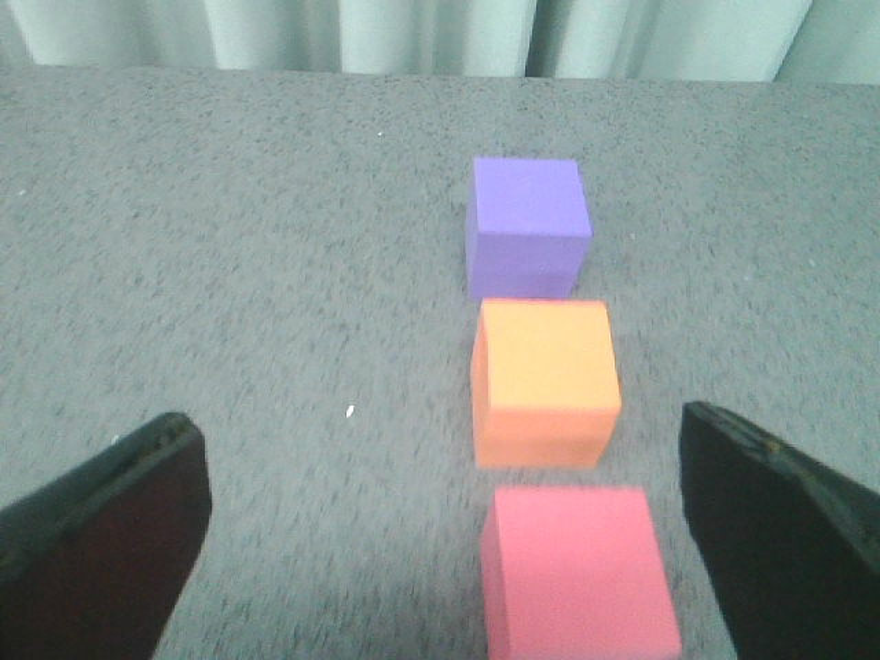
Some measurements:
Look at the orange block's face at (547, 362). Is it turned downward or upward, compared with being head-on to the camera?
Up
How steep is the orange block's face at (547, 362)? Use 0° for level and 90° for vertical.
0 deg
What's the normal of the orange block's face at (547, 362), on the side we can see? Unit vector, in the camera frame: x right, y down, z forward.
x=0.06, y=-0.58, z=-0.81
